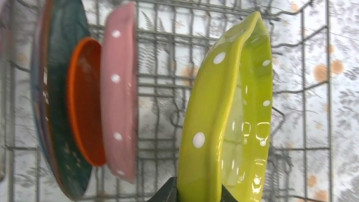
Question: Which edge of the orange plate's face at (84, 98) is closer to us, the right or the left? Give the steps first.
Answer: Normal (right, down, forward): [1.00, -0.03, -0.05]
Result: left

